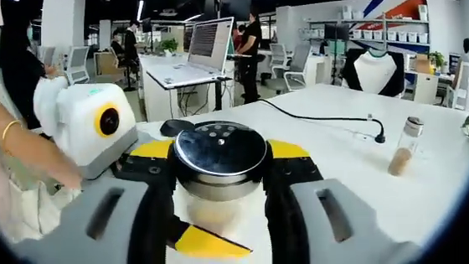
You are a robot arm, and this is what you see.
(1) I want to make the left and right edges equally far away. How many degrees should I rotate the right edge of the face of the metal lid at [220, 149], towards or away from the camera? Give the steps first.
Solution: Normal (right, down, forward): (0.06, -0.74, -0.67)
Result: turn it 1° towards the camera
